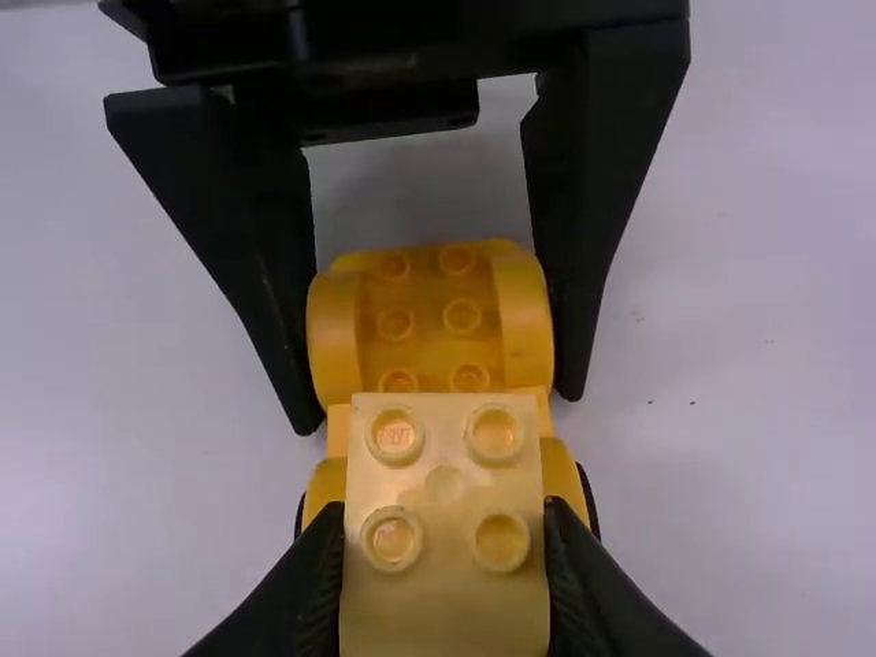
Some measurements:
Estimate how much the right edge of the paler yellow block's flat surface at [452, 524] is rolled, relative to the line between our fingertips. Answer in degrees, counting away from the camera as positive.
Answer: 0
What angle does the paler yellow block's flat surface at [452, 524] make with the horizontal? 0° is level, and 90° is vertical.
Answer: 6°.
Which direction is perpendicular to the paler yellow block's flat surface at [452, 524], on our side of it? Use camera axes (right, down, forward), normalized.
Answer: x=-0.02, y=-0.33, z=-0.94
